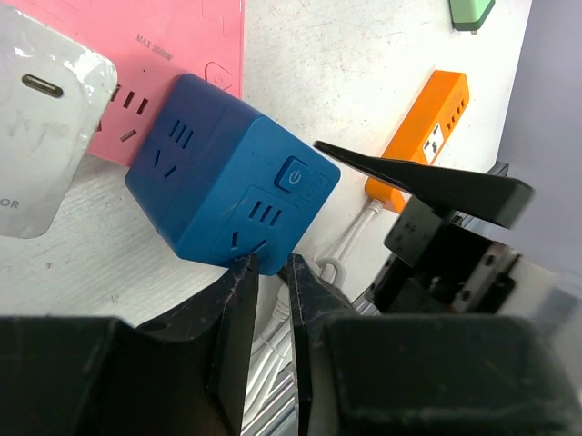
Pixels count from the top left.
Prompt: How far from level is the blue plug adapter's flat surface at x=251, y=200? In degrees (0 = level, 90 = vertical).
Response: 10 degrees.

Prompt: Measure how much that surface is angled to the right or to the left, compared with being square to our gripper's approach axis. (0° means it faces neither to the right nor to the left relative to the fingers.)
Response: To the right by 35 degrees.

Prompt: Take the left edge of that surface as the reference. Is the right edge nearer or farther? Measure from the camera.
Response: Farther.

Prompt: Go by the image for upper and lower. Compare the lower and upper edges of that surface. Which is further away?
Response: The lower edge.

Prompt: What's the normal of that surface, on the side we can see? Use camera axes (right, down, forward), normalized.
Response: x=0.55, y=0.44, z=-0.71

